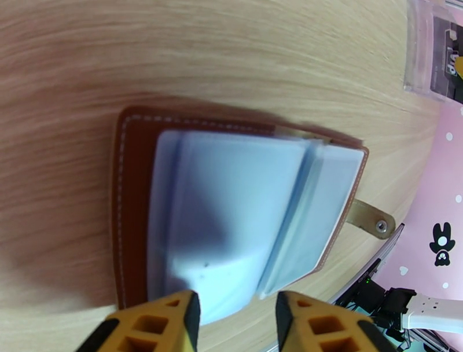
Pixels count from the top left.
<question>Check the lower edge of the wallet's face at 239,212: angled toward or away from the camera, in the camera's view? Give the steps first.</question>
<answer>Normal (right, down, forward): [0.56, 0.39, -0.73]
Result: away from the camera</answer>
